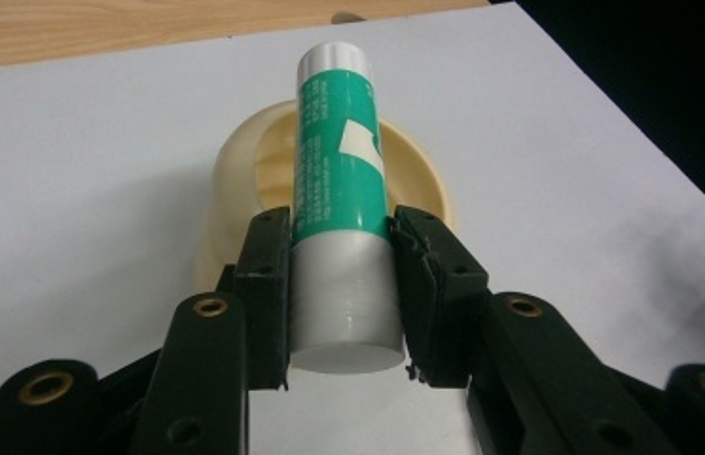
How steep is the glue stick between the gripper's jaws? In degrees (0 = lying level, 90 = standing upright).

2°

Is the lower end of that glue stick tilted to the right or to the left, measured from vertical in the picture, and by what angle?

0°

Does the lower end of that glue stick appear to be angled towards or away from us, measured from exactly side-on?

towards

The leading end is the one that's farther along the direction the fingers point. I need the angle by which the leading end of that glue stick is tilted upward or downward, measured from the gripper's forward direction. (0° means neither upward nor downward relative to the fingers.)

41° up

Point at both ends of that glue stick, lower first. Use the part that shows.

column 342, row 372 and column 340, row 41

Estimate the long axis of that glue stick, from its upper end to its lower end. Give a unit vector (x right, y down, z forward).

(0.02, 0.85, -0.53)

